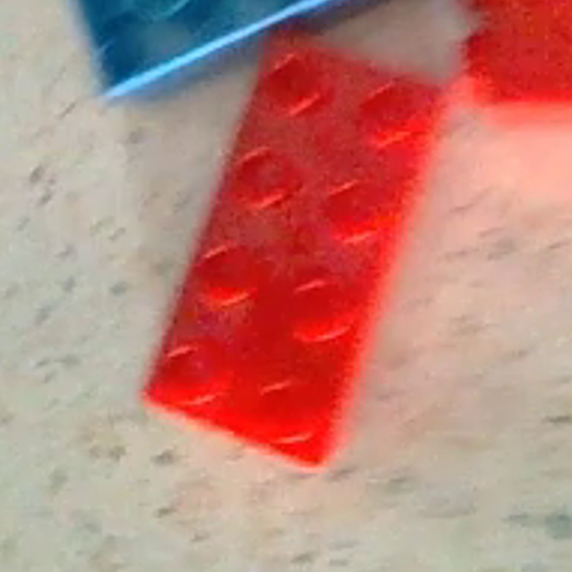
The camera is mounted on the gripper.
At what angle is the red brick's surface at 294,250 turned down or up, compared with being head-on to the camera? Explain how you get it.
Normal (right, down, forward): [-0.17, -0.02, -0.99]
Result: up by 3 degrees
